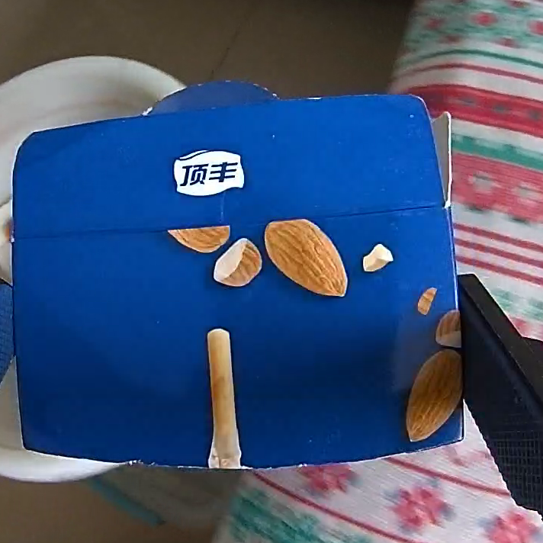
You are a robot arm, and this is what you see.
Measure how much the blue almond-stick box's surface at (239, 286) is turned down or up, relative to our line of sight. 3 degrees up
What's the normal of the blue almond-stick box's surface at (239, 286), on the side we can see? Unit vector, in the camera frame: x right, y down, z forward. [-0.06, -0.08, -0.99]
